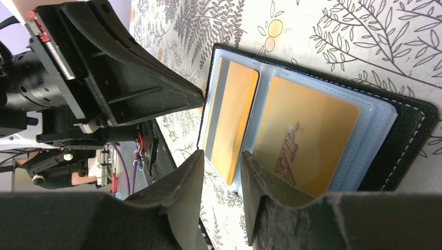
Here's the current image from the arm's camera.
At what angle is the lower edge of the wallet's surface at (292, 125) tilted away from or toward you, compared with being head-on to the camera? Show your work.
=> Normal (right, down, forward): (-0.84, 0.03, -0.54)
Result: away by 2 deg
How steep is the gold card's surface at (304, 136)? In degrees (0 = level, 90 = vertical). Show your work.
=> Normal (right, down, forward): (-0.85, 0.05, -0.52)
Up: (-0.85, 0.02, -0.53)
Result: 2 deg
